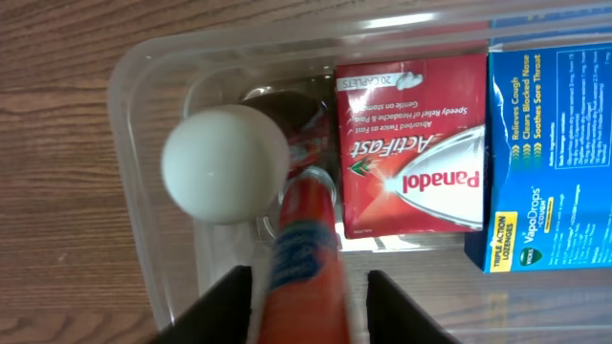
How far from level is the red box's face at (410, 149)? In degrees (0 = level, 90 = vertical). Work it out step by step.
Normal (right, down, forward): (-0.01, 0.22, -0.98)
Up: (-0.06, 0.24, -0.97)
Result: 3 degrees
